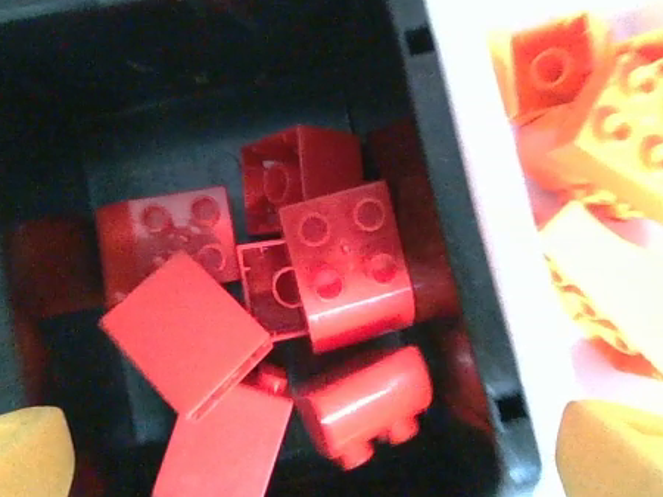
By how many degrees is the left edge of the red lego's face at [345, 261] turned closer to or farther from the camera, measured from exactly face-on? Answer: 7° closer
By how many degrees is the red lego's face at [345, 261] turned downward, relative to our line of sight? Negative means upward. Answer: -5
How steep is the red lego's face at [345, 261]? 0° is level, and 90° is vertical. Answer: 4°
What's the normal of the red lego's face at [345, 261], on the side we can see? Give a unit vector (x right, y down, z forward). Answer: (0.09, -0.11, -0.99)
